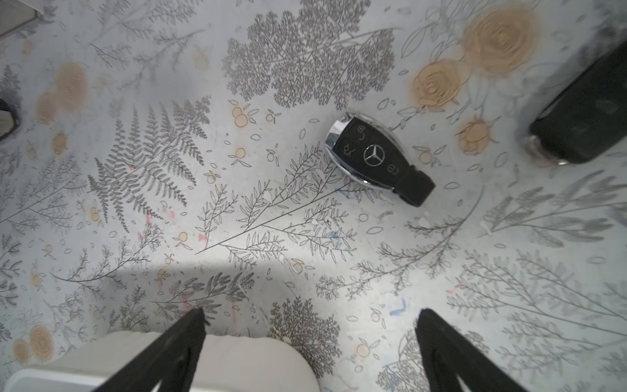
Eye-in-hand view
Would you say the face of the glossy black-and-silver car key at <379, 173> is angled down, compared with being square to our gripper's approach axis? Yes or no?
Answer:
no
